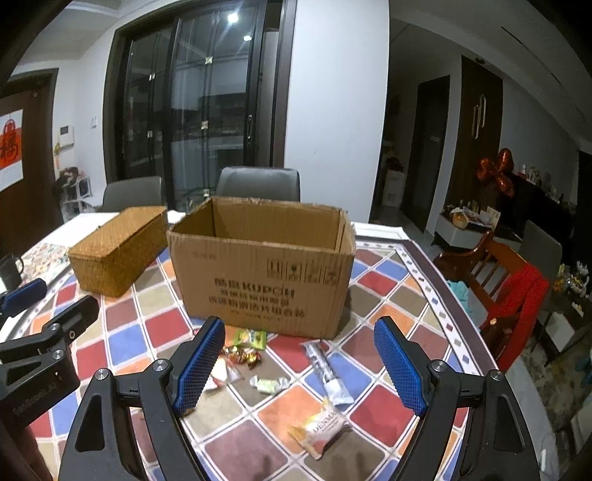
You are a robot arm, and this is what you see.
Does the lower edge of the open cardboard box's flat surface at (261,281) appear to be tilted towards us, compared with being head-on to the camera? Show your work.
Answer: Normal (right, down, forward): x=-0.12, y=0.47, z=-0.87
Result: no
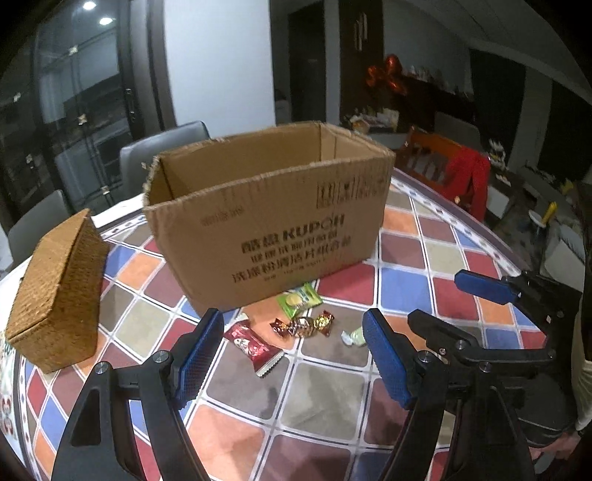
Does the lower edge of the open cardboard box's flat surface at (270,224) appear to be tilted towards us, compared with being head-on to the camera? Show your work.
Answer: Normal (right, down, forward): x=0.41, y=0.61, z=-0.68
Result: no
